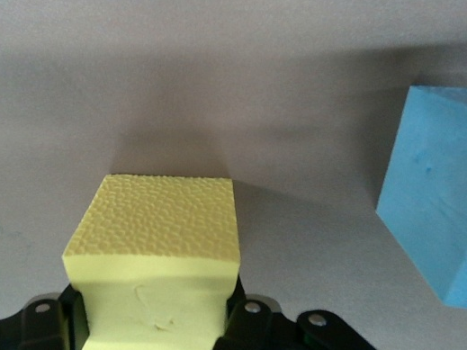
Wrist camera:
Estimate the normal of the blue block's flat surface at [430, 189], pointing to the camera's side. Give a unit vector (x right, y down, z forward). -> x=-1.00, y=-0.08, z=-0.02
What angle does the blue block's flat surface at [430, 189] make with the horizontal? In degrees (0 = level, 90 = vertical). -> 88 degrees
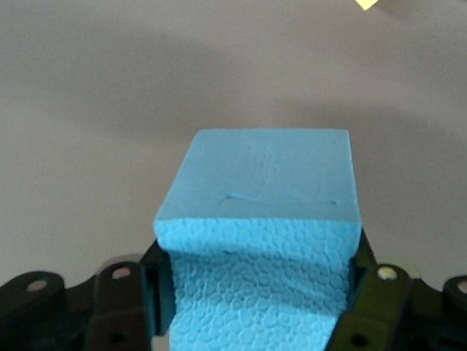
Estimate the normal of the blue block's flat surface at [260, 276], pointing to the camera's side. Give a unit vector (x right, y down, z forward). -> x=-0.18, y=0.45, z=-0.87
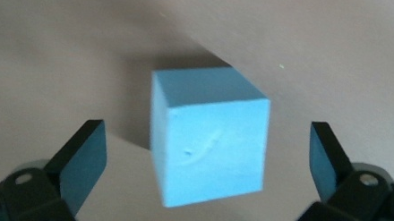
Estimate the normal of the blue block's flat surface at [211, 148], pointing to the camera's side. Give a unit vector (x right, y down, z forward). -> x=0.24, y=0.41, z=-0.88
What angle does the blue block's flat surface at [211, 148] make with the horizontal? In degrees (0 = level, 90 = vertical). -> 1 degree
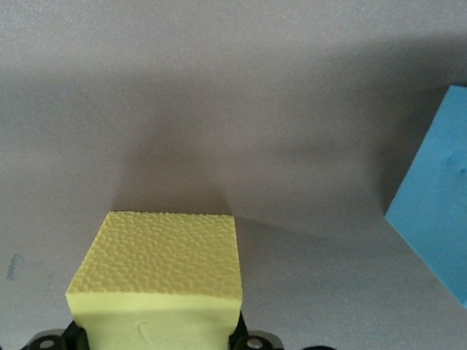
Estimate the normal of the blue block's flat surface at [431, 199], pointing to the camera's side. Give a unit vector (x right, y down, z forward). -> x=-0.97, y=-0.23, z=-0.09
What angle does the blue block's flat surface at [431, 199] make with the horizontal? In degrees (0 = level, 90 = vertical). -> 88 degrees
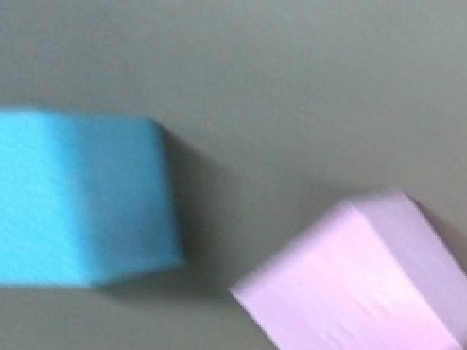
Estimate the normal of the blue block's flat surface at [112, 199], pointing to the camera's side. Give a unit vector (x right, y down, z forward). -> x=0.88, y=-0.07, z=-0.47
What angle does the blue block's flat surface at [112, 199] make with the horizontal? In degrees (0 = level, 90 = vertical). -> 89 degrees
